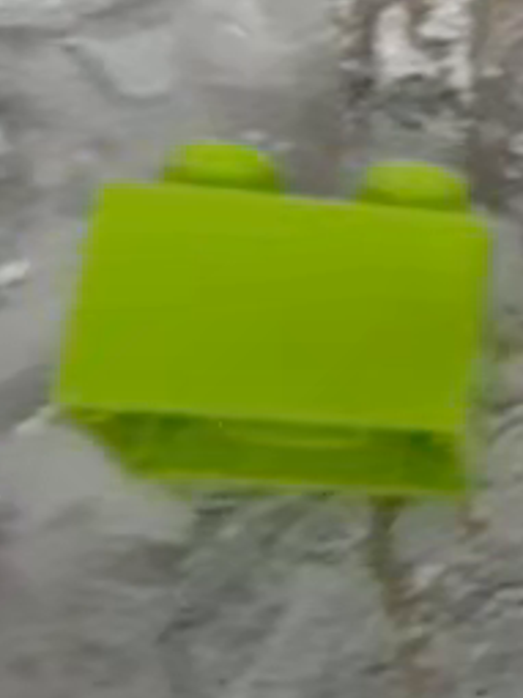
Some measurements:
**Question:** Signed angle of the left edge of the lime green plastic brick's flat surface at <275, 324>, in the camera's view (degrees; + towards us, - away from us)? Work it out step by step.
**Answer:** Normal (right, down, forward): (-0.17, -0.25, -0.95)
Result: -10

